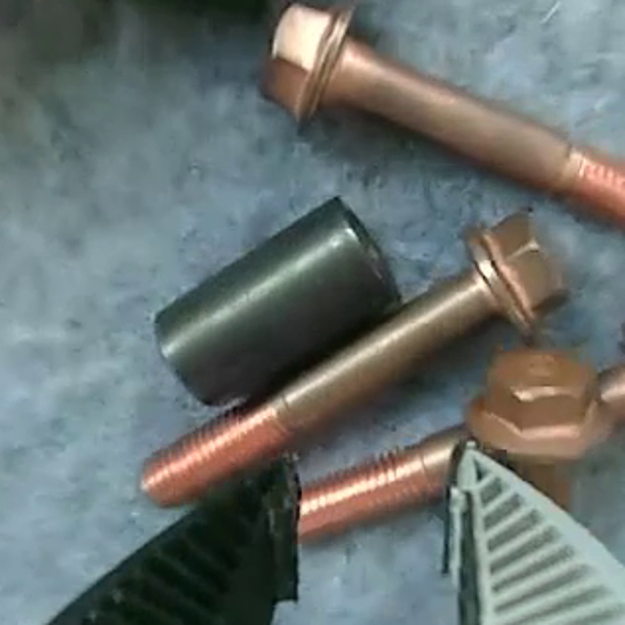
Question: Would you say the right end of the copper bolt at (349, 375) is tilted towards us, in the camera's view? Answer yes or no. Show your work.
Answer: Ends: right (550, 253); left (148, 497)
Axis, left to right (right, down, forward): (0.82, -0.52, -0.22)
Result: Yes.

